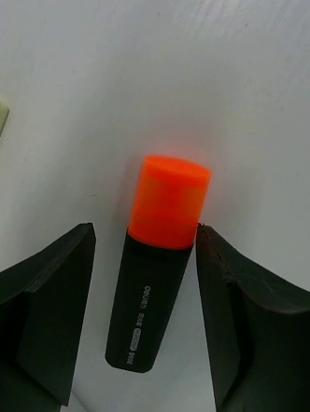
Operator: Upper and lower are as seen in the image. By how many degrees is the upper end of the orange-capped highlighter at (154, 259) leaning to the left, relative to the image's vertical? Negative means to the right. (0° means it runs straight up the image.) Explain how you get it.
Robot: Ends: upper (179, 158); lower (126, 370)
Result: -14
